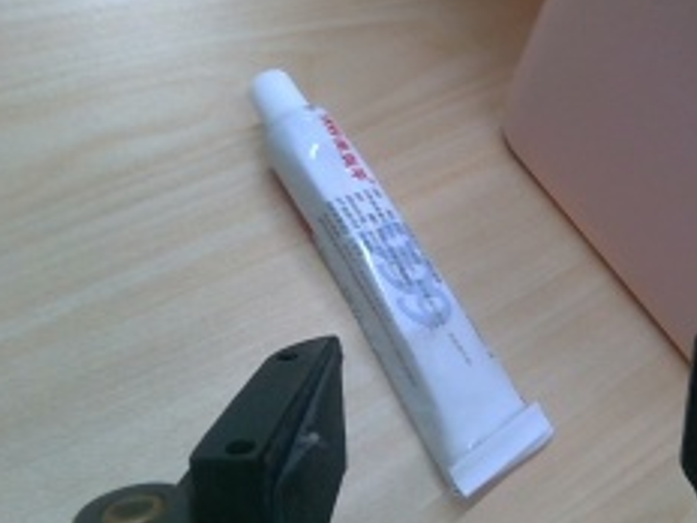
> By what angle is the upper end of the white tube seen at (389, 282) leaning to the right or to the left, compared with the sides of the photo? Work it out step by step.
Ends: upper (264, 72); lower (503, 475)
Result: to the left by 31 degrees
